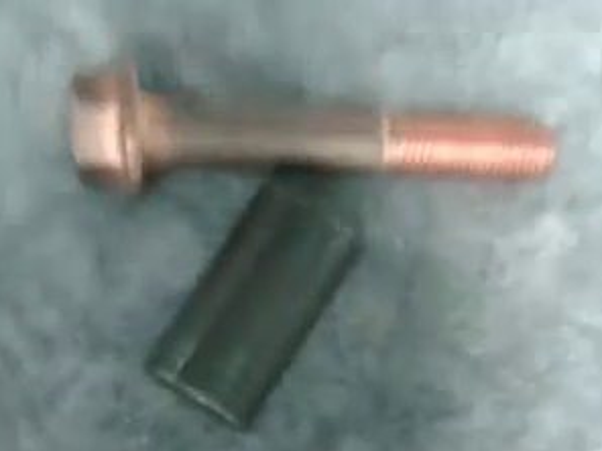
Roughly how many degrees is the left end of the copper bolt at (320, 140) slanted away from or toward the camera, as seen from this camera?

Toward by 11°

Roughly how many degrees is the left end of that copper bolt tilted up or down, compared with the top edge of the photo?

Up by 3°

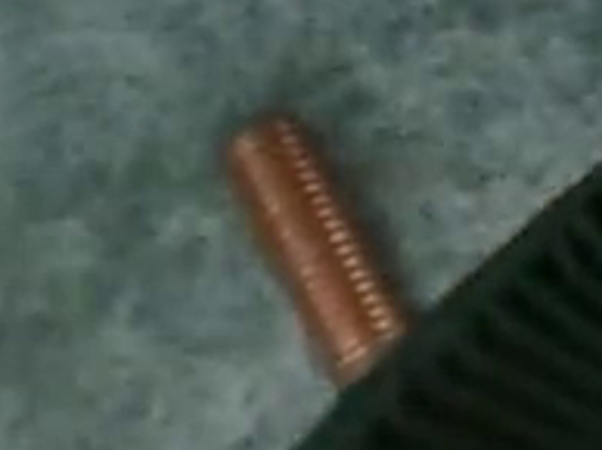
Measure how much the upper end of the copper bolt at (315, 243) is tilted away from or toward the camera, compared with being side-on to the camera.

Away by 14°

